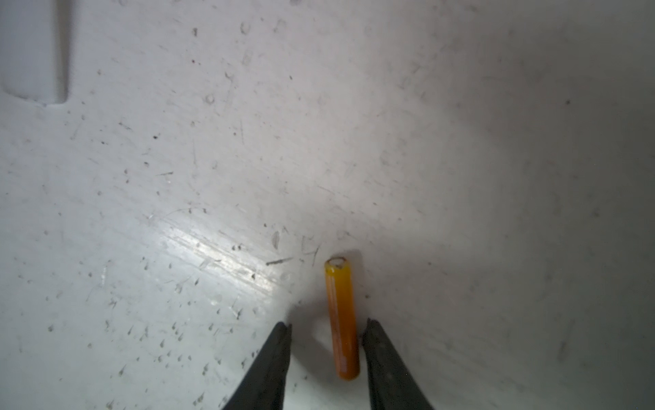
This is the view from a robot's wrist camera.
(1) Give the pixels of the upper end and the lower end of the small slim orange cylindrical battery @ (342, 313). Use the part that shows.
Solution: (336, 257) and (349, 380)
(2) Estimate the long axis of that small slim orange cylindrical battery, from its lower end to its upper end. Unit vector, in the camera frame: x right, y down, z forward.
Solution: [-0.12, -0.99, -0.11]
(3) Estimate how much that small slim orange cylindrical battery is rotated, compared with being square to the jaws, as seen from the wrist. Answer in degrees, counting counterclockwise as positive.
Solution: 7
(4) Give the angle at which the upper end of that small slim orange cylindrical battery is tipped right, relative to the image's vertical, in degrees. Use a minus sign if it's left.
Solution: -6
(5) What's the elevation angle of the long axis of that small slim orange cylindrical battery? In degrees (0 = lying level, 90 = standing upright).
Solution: 0°
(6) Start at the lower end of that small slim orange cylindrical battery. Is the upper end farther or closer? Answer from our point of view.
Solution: Closer
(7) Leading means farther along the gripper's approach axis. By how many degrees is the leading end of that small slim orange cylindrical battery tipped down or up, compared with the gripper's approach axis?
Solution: Up by 69°
